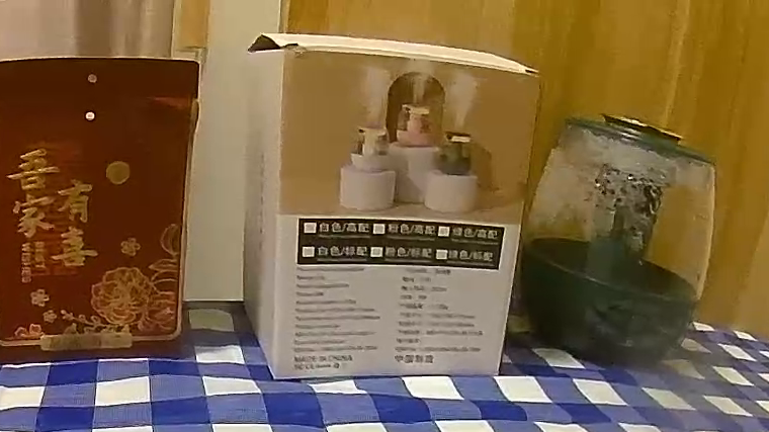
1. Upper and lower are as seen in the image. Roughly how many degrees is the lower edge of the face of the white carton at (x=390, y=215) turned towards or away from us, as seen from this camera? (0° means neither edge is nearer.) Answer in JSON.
{"direction": "away", "degrees": 12}
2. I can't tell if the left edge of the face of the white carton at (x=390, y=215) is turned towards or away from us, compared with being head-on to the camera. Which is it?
towards
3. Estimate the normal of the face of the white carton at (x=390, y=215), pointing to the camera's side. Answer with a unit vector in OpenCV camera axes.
[0.27, 0.19, -0.94]
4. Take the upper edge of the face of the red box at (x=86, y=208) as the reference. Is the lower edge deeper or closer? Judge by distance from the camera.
deeper
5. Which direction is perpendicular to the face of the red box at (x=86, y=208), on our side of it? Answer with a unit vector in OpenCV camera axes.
[0.29, 0.20, -0.93]
